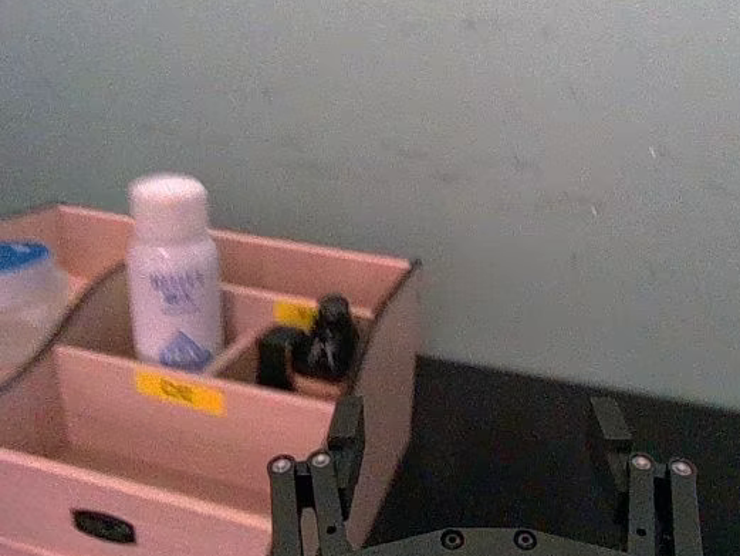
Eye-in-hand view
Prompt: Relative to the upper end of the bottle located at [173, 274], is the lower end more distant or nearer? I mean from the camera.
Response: More distant.

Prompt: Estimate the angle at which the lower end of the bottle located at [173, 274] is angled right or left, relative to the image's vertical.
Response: 3 degrees right.

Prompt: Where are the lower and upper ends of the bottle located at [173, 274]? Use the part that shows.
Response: [180, 375] and [168, 173]

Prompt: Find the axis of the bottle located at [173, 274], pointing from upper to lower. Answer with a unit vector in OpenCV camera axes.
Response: x=-0.03, y=0.94, z=0.33

